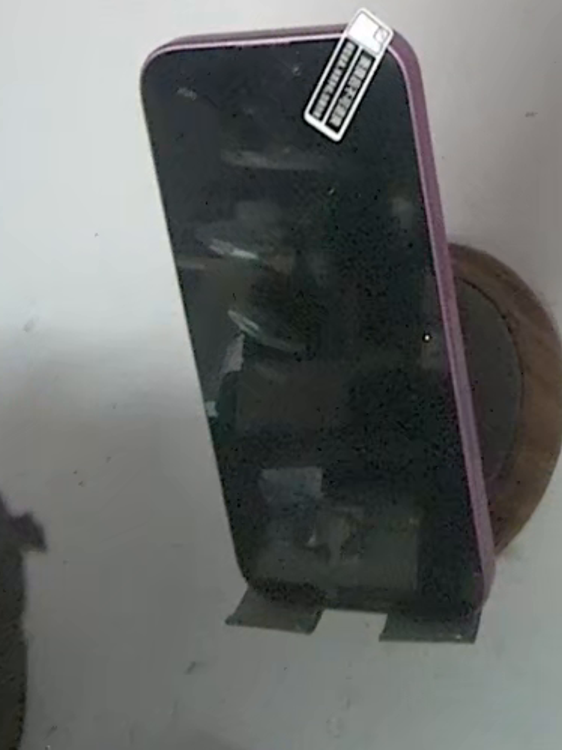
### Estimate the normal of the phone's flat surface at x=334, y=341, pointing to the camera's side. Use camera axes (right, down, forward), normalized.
(-0.43, 0.52, -0.73)

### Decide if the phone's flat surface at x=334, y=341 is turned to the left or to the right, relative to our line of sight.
to the left

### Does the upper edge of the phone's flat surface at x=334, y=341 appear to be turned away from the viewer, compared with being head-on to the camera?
no

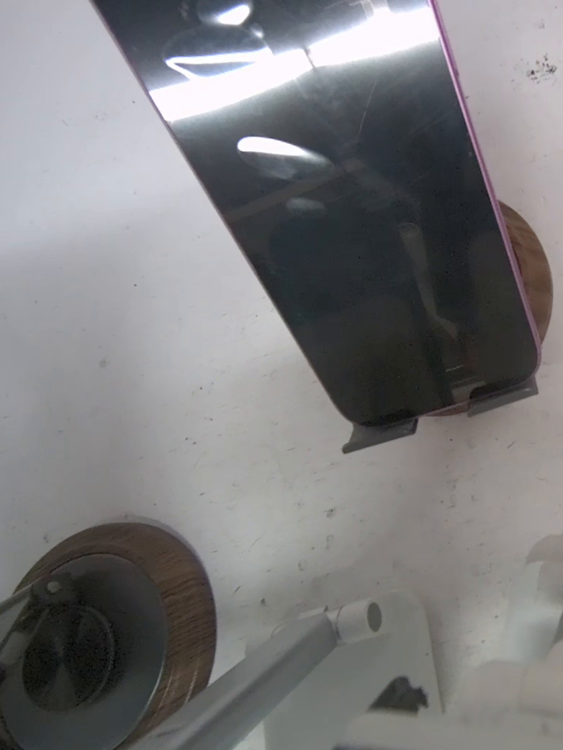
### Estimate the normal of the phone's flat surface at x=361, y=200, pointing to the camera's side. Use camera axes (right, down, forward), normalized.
(-0.36, 0.46, -0.81)

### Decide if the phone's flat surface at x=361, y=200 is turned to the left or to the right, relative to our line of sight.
to the left

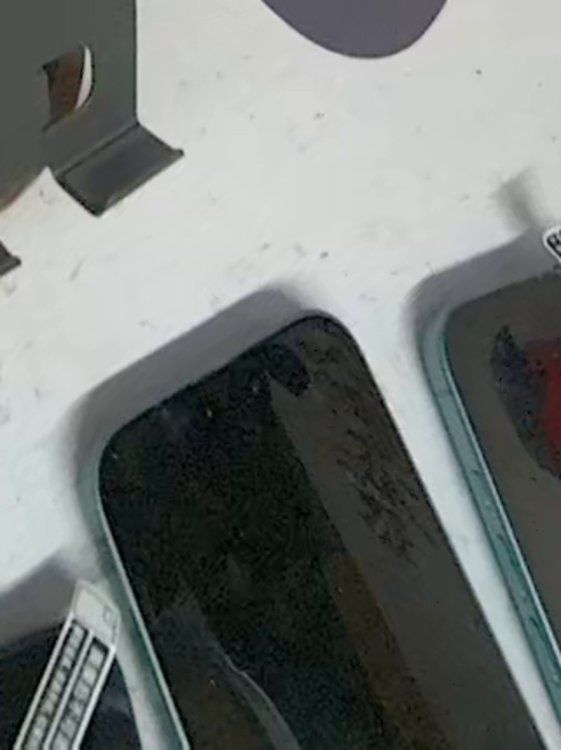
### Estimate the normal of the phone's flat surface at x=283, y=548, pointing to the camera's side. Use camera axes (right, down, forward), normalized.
(0.47, -0.15, -0.87)

